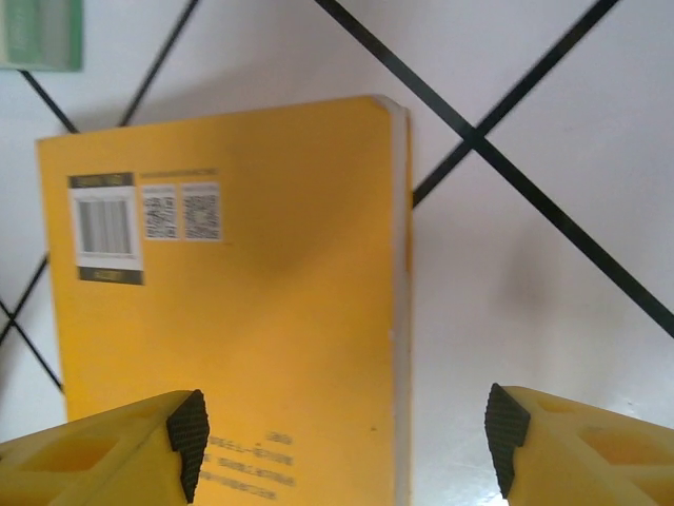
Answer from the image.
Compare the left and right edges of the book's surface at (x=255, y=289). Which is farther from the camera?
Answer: left
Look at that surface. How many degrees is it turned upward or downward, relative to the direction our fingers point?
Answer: up by 18 deg
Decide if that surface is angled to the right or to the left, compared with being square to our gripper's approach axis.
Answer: left
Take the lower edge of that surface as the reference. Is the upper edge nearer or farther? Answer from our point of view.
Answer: nearer
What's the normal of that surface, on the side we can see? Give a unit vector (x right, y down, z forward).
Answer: [-0.38, 0.14, -0.91]
